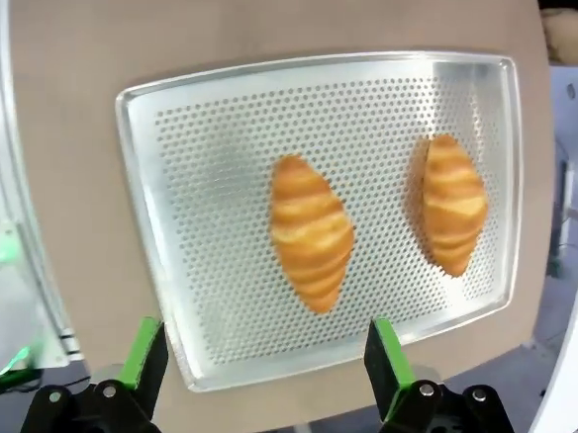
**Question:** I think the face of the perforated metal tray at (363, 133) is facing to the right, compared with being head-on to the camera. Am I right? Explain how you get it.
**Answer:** Normal (right, down, forward): x=0.17, y=0.24, z=-0.96
Result: Yep

